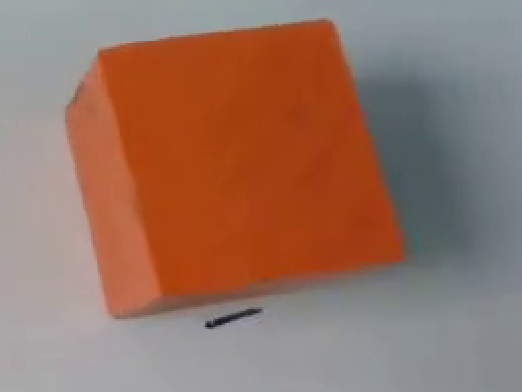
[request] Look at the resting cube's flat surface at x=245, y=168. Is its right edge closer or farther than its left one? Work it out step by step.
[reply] Normal (right, down, forward): x=0.29, y=-0.22, z=-0.93
Result: farther
